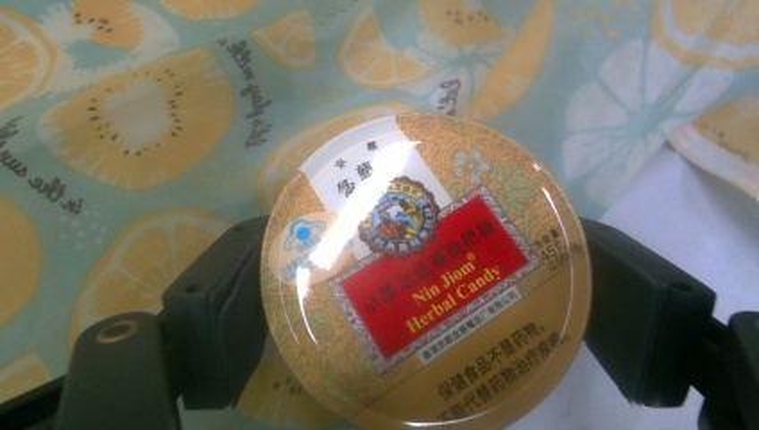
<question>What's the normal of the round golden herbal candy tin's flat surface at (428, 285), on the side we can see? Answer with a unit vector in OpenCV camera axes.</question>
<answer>[0.03, -0.13, -0.99]</answer>
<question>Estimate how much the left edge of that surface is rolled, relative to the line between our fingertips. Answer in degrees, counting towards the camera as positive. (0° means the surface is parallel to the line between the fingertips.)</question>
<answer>2</answer>
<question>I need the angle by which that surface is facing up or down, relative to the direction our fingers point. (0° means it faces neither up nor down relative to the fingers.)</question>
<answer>25 deg up</answer>
